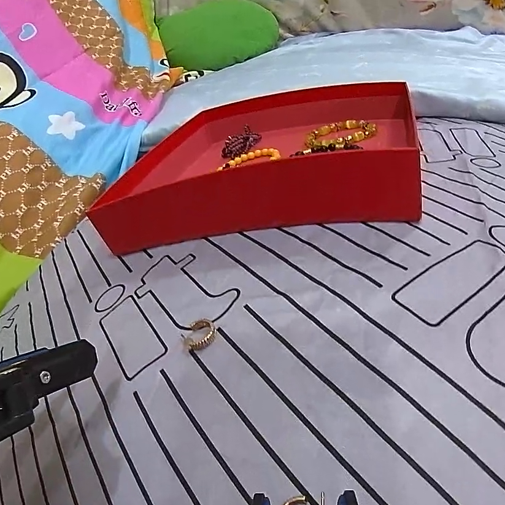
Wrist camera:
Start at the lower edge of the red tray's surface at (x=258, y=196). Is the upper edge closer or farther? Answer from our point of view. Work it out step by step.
Normal (right, down, forward): x=-0.25, y=0.64, z=-0.73
Result: Closer

